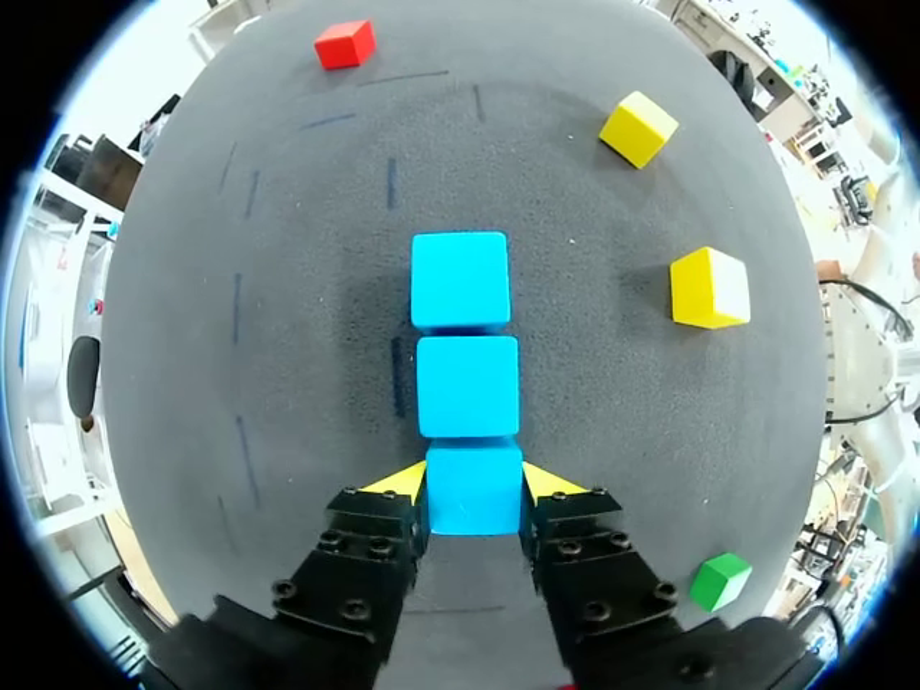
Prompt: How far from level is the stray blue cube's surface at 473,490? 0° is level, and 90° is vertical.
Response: 2 degrees

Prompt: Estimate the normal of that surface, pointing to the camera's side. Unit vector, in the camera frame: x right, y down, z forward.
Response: x=-0.02, y=-0.12, z=-0.99

